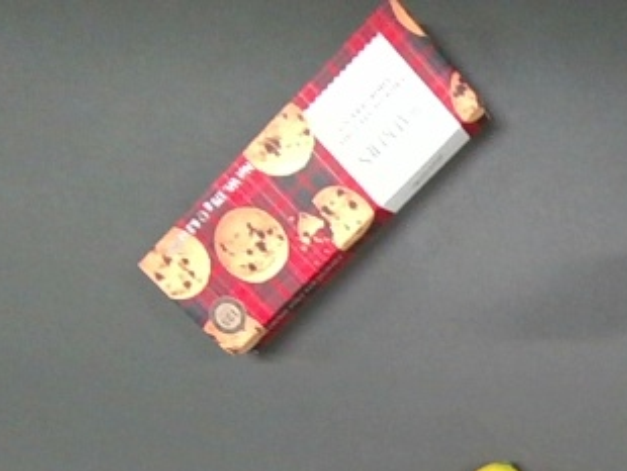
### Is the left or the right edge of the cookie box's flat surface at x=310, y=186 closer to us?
The right edge.

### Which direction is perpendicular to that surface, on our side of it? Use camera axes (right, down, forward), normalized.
[-0.32, -0.05, -0.95]

